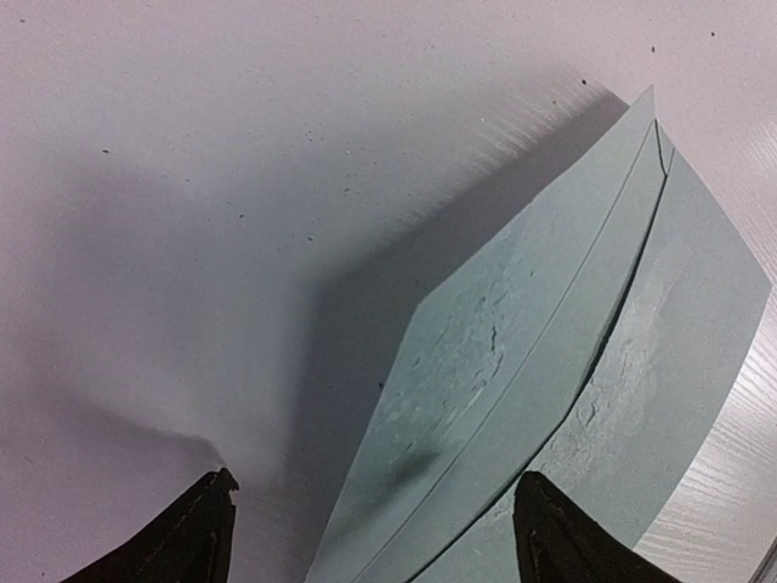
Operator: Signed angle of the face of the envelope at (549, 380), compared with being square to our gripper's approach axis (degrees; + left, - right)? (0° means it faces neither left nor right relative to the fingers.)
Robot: -10
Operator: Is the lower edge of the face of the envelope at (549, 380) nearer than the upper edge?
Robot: No
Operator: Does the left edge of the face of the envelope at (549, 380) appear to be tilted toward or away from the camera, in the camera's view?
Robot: Toward
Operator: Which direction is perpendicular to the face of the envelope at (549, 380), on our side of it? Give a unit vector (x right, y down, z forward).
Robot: (0.18, 0.07, -0.98)
